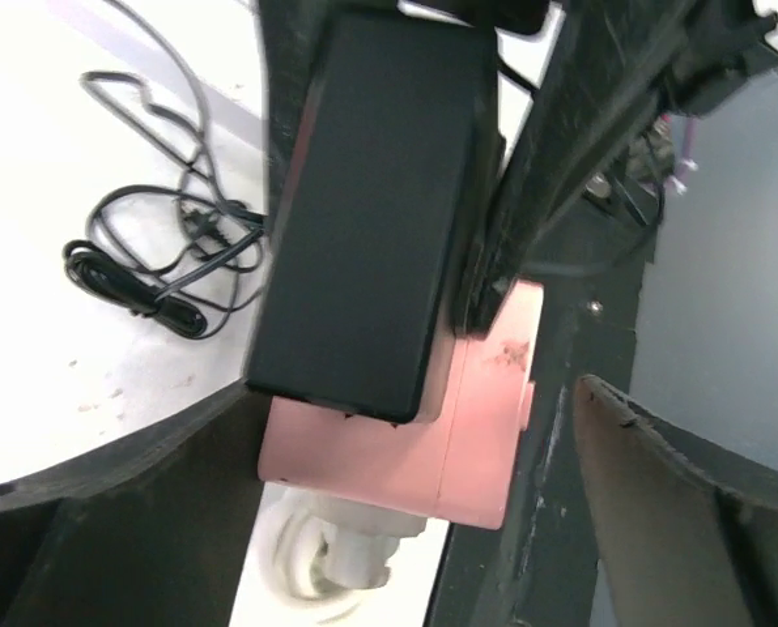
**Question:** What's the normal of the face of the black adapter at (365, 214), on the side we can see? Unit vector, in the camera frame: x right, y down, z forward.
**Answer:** [-0.13, -0.15, -0.98]

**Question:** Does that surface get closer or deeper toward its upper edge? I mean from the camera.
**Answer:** deeper

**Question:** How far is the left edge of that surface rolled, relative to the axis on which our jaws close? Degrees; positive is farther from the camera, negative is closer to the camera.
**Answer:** 2

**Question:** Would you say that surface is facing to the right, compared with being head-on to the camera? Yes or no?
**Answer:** no

